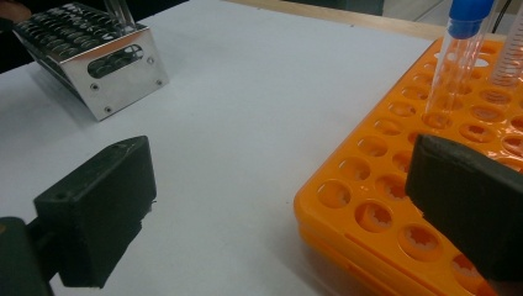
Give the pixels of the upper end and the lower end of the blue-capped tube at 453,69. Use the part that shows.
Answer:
477,0 and 433,127
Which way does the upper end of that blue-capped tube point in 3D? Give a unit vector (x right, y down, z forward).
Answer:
(-0.31, -0.52, -0.79)
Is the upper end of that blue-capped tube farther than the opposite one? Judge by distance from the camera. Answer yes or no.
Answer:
No.
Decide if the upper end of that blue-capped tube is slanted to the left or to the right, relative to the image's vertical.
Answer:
Right.
